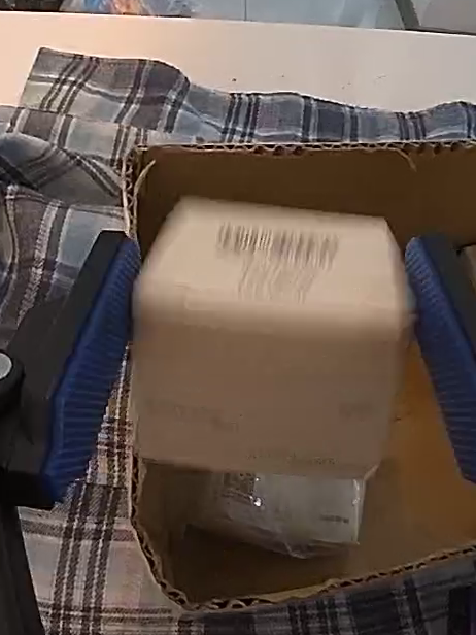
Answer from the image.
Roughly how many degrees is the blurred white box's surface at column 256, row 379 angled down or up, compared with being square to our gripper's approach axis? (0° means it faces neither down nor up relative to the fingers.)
5° up

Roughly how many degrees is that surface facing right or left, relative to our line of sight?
2° left

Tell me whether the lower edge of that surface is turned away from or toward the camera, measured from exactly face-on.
away from the camera

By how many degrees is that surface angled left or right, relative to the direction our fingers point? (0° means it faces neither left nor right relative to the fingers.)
1° left

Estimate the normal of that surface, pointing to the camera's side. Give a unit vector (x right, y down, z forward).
[-0.05, 0.52, -0.85]

